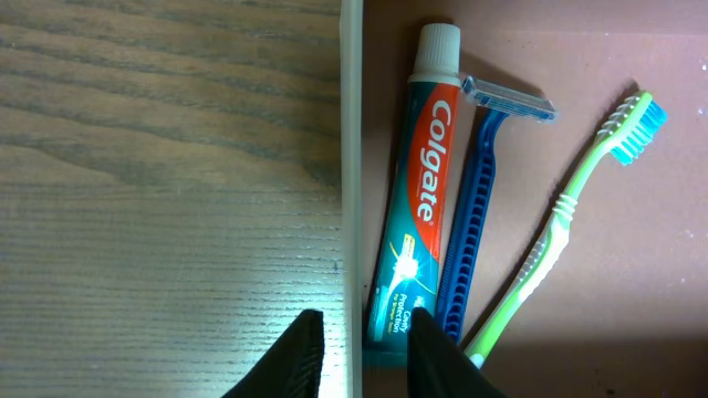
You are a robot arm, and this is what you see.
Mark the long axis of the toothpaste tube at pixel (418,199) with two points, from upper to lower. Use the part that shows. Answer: (446,24) and (389,369)
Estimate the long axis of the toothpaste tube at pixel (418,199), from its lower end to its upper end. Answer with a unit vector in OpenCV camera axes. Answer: (0.15, -0.99, -0.08)
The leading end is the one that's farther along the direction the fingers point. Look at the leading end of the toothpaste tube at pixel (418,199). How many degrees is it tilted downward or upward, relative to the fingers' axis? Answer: 69° up.
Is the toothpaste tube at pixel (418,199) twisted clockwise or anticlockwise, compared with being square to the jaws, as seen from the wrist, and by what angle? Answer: 9° clockwise.
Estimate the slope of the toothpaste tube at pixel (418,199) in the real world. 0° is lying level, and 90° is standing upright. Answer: 2°.
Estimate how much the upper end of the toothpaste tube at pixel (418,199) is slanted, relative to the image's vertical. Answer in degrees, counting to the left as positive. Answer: -9
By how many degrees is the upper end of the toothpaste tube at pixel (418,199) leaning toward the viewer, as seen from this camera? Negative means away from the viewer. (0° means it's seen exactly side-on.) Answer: 4
